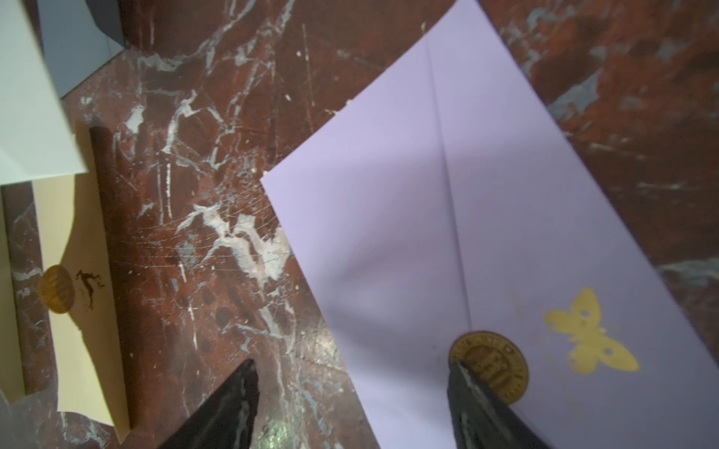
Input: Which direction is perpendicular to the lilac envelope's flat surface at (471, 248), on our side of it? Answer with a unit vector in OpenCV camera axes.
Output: (-0.36, 0.04, -0.93)
